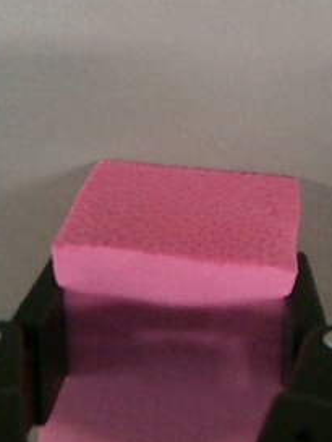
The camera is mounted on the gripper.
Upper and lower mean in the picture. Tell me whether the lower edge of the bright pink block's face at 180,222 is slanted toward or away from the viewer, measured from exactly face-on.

toward

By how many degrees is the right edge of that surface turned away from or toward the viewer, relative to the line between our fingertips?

away by 7°

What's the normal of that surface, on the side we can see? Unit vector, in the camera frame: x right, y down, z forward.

[0.08, -0.86, -0.50]

